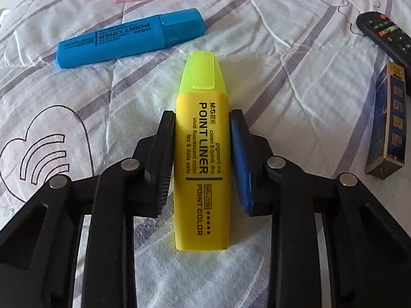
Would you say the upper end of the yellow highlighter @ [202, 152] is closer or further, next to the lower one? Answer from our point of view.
further
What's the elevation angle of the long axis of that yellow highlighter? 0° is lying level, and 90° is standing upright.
7°
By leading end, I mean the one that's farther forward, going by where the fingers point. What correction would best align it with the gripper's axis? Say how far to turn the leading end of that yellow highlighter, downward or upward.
turn it 38° downward
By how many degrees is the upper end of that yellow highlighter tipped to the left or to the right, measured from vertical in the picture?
0°
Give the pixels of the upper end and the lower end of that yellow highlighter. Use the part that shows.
[202, 51] and [201, 250]
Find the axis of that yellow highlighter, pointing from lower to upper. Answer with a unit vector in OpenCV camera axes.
x=0.00, y=-0.97, z=0.23
